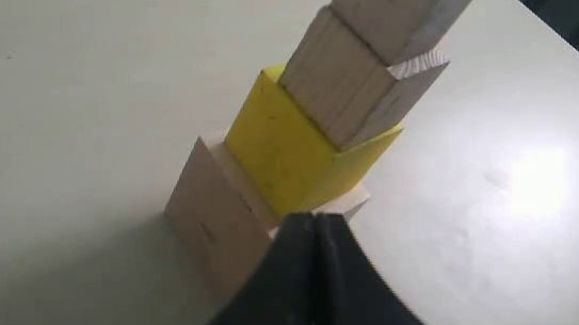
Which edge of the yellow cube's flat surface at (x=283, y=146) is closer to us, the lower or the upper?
upper
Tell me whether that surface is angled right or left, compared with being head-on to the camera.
left
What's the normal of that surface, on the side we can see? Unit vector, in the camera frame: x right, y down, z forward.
x=-0.66, y=0.32, z=-0.68
